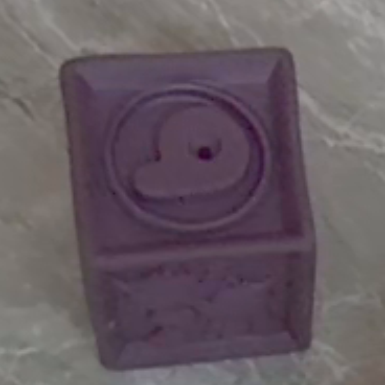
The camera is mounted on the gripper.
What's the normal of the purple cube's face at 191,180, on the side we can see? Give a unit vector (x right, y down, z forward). (-0.09, -0.43, -0.90)
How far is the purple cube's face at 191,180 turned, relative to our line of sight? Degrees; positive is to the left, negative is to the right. 6
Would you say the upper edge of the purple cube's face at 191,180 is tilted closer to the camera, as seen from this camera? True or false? false
